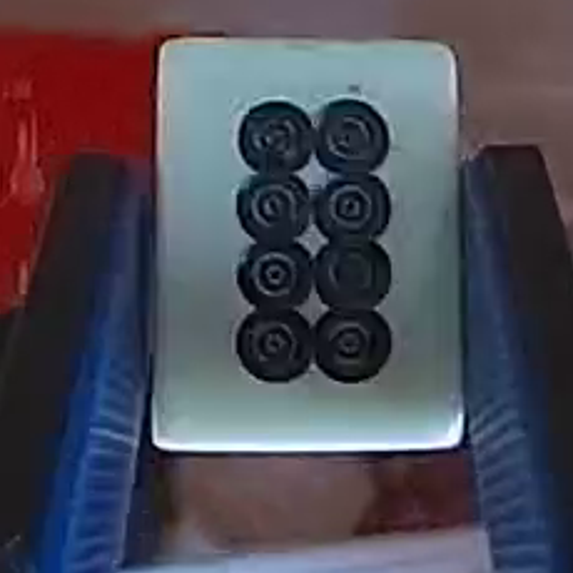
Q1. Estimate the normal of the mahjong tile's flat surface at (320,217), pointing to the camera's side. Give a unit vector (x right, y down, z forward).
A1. [0.10, 0.05, -0.99]

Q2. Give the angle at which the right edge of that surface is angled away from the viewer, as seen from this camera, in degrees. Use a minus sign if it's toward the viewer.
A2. 7

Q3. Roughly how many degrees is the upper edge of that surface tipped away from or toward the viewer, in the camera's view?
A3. Toward the viewer by 1 deg.

